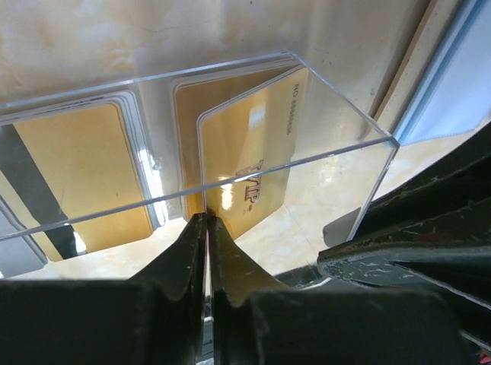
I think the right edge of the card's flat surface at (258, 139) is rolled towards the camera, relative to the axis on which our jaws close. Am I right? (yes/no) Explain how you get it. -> Normal (right, down, forward): x=0.44, y=0.38, z=-0.81
Line between the fingertips: x=0.99, y=0.00, z=0.12
Result: No
